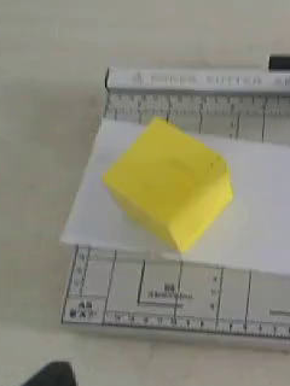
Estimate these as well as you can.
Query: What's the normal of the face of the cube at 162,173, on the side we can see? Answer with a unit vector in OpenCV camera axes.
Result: x=-0.23, y=-0.44, z=-0.87
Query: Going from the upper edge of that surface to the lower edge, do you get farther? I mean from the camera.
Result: No
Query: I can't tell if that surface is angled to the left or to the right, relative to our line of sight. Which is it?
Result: Left
